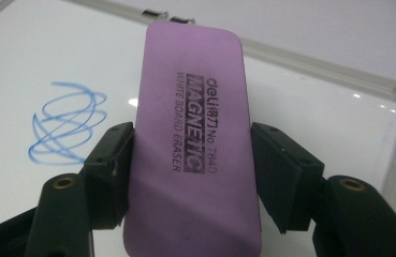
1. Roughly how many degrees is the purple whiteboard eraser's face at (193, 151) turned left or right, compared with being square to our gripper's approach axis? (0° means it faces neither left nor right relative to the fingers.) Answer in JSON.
{"direction": "right", "degrees": 3}
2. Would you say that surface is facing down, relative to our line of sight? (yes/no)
no
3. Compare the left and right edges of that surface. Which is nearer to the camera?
left
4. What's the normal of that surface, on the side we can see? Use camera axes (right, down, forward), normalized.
[0.16, -0.36, -0.92]
